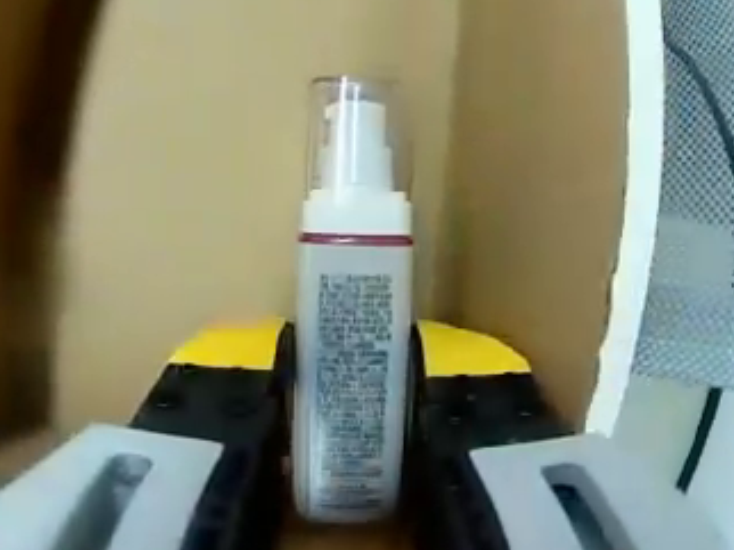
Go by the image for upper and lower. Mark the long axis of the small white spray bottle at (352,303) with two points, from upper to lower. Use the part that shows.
(356,78) and (347,522)
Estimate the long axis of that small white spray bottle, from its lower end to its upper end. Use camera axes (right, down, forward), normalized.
x=0.01, y=-0.99, z=0.11
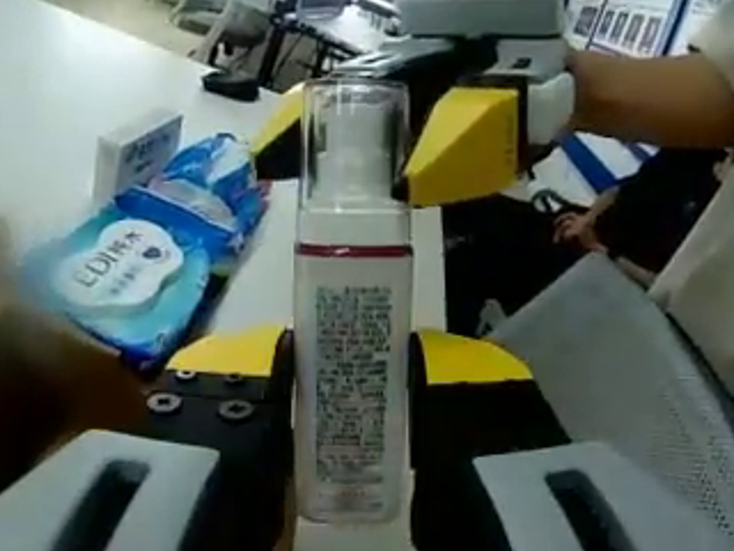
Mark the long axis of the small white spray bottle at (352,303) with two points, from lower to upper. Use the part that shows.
(351,522) and (352,79)
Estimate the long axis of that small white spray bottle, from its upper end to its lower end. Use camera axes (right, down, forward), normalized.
x=0.00, y=1.00, z=0.01
